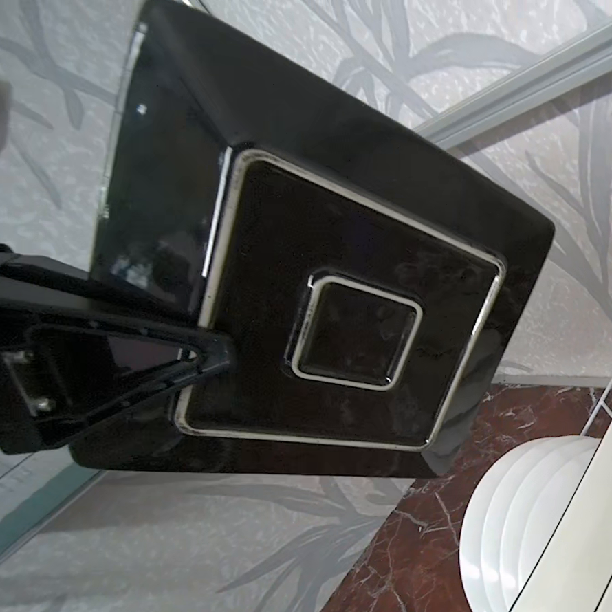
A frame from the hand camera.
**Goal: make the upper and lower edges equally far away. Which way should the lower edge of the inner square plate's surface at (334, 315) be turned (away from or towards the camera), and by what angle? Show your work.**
Normal (right, down, forward): x=0.04, y=0.41, z=-0.91
Result: turn it towards the camera by 25 degrees

